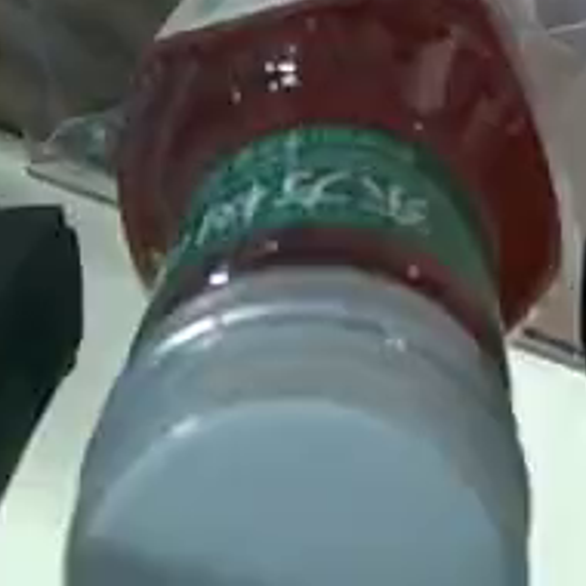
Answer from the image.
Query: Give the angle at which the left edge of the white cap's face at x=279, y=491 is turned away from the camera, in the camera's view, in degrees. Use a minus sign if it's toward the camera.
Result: 7
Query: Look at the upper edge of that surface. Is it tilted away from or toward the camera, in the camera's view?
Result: Toward.
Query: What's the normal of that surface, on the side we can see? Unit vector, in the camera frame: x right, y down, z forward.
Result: (-0.10, 0.41, -0.91)
